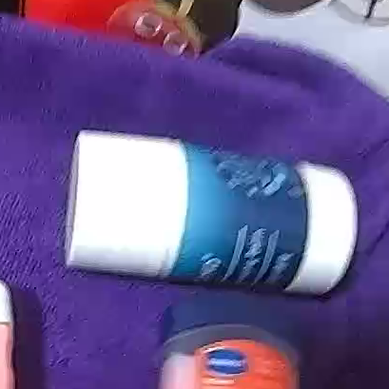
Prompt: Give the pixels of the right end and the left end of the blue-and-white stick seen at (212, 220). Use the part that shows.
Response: (356, 244) and (67, 201)

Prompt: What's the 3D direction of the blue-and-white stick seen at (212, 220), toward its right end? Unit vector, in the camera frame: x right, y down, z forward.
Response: x=0.96, y=0.12, z=0.24

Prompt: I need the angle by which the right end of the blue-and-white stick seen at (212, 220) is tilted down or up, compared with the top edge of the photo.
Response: down by 8°

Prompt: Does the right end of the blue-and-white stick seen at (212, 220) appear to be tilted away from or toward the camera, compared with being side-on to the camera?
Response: away

